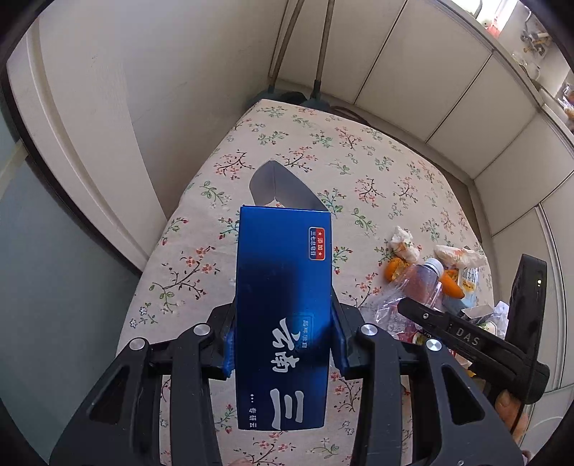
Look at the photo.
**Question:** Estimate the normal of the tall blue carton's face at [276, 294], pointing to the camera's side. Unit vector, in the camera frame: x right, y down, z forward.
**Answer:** (0.08, -0.19, -0.98)

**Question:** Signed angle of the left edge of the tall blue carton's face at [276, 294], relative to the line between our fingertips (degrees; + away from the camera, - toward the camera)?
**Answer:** -4

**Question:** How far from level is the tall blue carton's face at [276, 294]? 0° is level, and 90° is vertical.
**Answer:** 18°

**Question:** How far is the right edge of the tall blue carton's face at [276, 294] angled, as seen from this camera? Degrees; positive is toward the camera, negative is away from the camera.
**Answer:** -2

